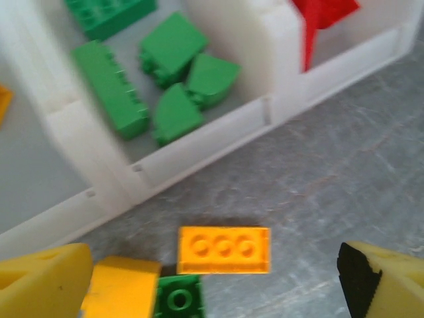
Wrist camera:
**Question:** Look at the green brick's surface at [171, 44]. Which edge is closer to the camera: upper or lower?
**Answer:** Lower.

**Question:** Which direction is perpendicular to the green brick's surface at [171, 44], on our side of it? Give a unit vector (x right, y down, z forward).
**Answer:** [0.15, -0.14, -0.98]

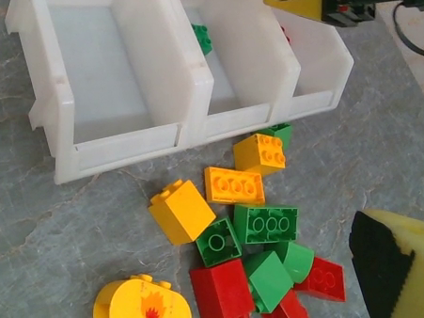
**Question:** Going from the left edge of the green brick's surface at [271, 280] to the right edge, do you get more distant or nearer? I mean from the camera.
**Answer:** More distant.

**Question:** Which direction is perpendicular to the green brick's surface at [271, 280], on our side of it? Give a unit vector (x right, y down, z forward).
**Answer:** [0.58, -0.31, -0.76]

